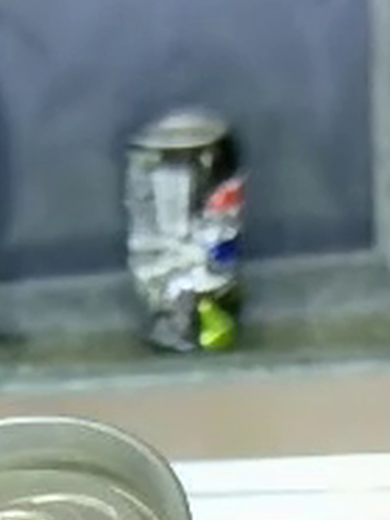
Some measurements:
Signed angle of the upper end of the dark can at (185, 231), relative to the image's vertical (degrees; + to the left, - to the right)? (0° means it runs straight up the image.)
2
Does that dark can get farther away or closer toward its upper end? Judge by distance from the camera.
Closer
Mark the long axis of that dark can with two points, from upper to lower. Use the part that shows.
(179, 112) and (189, 350)
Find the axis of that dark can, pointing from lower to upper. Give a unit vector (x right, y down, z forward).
(-0.03, -0.91, -0.41)
